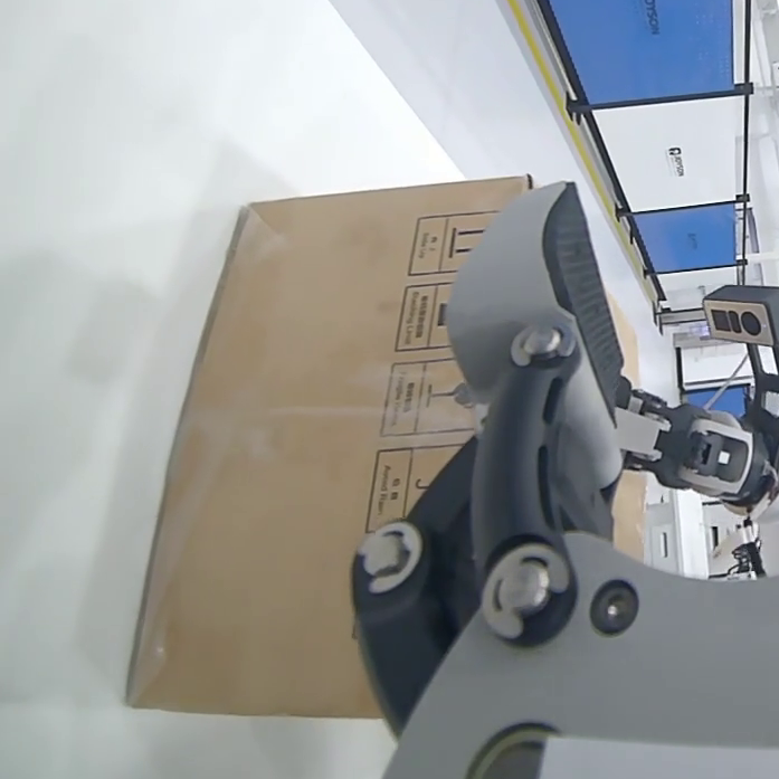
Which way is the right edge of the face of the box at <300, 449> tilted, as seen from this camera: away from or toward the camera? toward
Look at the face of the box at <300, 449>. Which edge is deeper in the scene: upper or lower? upper
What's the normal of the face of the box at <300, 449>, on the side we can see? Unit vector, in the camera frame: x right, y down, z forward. x=-0.53, y=-0.21, z=-0.82
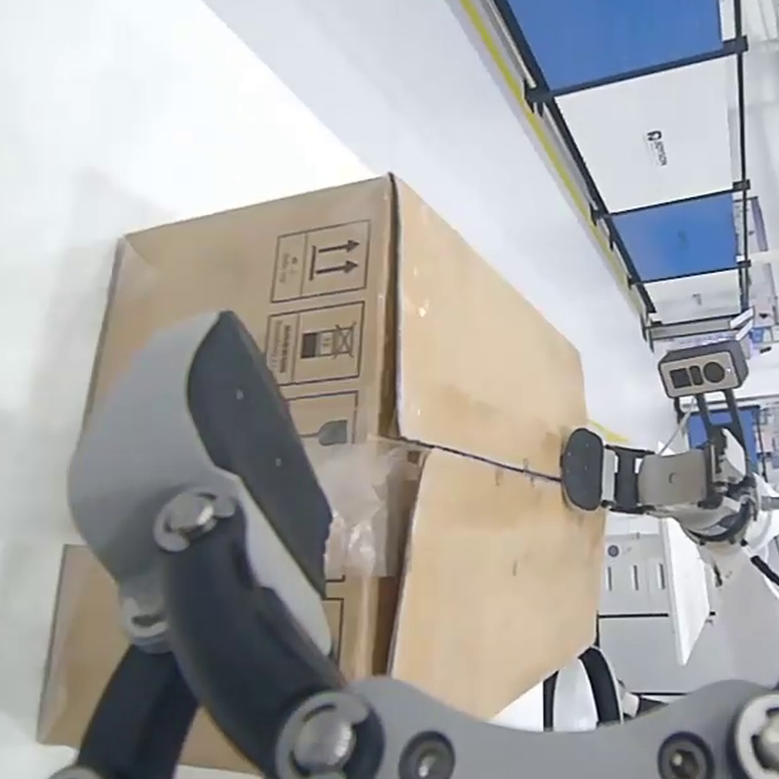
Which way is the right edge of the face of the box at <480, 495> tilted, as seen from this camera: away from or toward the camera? away
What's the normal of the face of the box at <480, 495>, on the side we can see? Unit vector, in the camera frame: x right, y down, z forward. x=0.85, y=-0.09, z=-0.52
